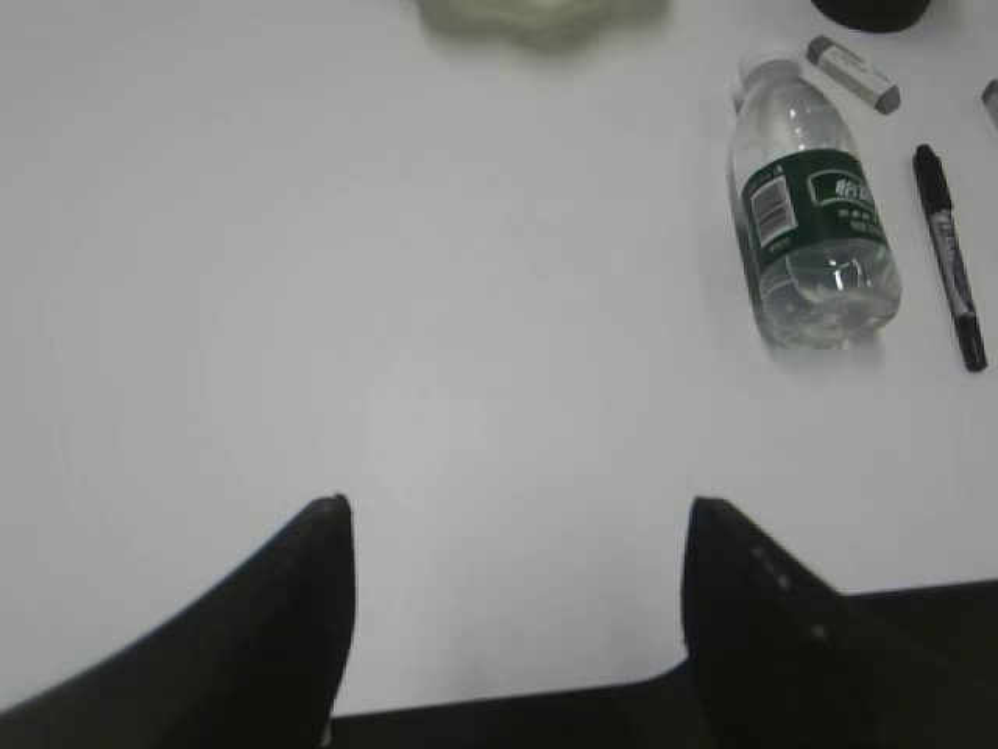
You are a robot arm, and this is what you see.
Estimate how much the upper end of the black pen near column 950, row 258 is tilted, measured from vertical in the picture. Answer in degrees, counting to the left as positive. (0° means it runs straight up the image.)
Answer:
14
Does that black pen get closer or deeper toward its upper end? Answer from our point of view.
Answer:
deeper
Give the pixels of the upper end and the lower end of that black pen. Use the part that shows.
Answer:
column 921, row 146 and column 979, row 371
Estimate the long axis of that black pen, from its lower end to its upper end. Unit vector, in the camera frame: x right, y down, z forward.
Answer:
x=0.06, y=-0.90, z=0.44
